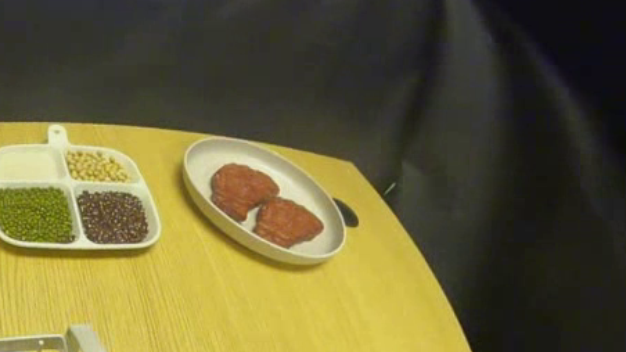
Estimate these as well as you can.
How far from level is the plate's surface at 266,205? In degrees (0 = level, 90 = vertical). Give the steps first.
Normal (right, down, forward): x=0.52, y=-0.75, z=-0.42
Up: x=0.51, y=-0.76, z=-0.41
Result: 1°.
